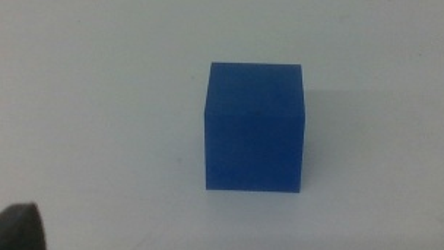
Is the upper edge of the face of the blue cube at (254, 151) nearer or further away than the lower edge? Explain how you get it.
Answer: Normal (right, down, forward): x=-0.08, y=0.65, z=-0.75
Result: Nearer.
